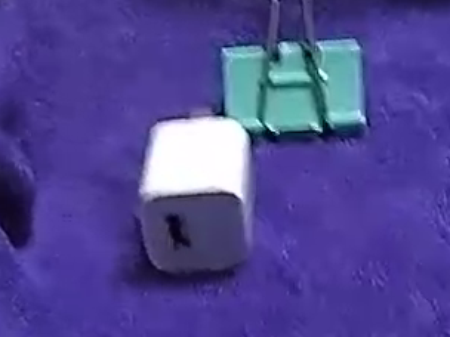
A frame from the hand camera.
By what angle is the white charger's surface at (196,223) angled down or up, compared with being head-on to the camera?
down by 37°
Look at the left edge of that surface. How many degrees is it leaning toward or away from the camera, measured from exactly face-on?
away from the camera by 6°
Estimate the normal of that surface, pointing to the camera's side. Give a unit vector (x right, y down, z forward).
x=-0.07, y=0.55, z=-0.83
